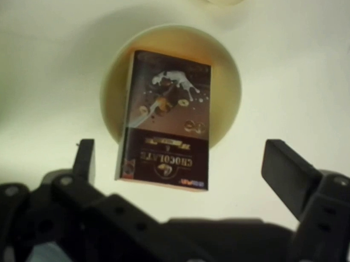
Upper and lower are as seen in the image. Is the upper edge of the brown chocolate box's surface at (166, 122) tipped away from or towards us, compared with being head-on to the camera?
away
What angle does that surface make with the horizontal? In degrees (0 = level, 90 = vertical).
28 degrees
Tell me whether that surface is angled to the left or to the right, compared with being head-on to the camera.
right
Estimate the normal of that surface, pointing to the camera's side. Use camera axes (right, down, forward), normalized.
(0.28, -0.13, -0.95)
